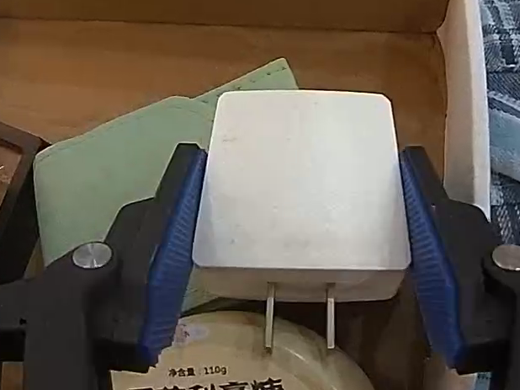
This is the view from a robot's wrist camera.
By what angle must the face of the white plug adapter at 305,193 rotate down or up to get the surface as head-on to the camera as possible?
Turn it down by 18°

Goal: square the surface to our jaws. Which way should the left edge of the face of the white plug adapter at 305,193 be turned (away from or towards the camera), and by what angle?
0°

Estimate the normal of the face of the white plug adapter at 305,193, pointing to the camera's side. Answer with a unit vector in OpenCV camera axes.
(-0.05, -0.31, -0.95)

